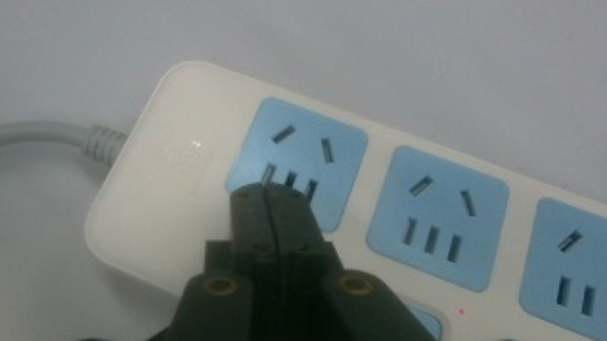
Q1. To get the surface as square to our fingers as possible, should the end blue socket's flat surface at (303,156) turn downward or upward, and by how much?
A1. turn it 36 deg down

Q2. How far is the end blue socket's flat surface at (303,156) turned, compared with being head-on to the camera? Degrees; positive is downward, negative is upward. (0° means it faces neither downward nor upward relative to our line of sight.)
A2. -23

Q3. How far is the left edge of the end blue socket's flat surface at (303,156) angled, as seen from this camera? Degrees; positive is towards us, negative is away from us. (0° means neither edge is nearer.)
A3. 9

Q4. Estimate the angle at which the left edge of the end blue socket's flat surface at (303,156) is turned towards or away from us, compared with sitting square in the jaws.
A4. 2 deg away

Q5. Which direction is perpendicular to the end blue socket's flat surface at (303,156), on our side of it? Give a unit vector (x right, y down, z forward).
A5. x=0.15, y=-0.35, z=-0.92

